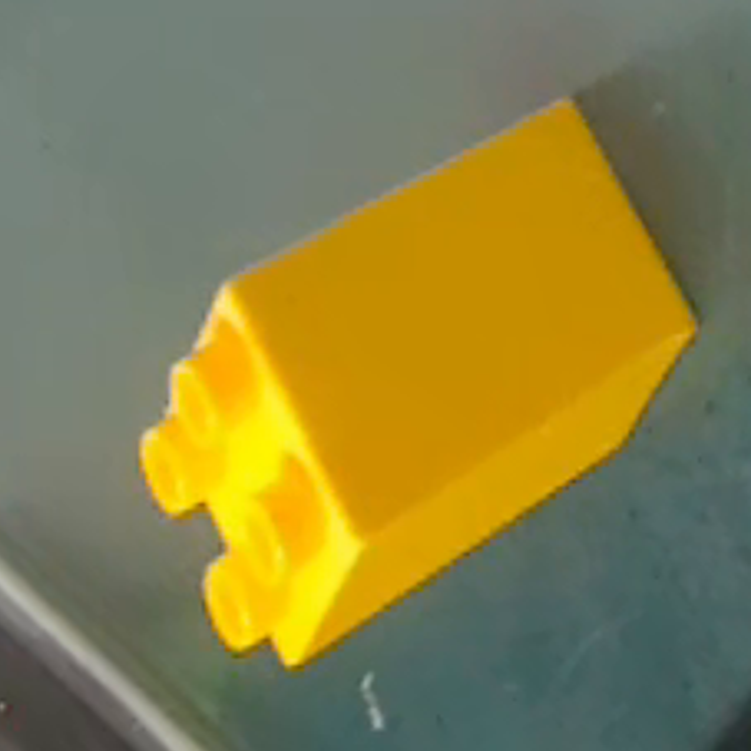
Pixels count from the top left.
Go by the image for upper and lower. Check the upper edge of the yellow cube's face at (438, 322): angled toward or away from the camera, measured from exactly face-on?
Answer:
Away from the camera
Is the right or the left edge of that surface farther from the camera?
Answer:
The right edge
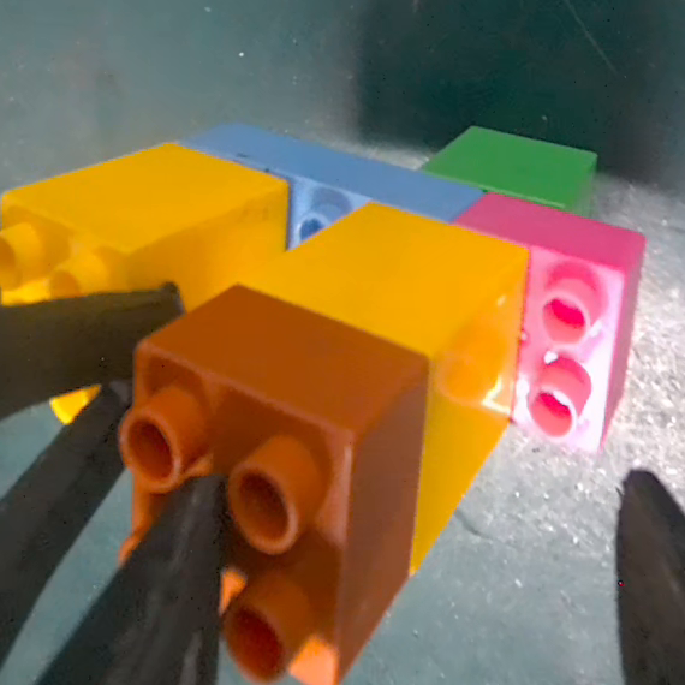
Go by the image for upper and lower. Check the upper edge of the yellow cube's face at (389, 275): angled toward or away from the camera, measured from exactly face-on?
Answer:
Away from the camera
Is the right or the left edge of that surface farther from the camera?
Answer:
The right edge
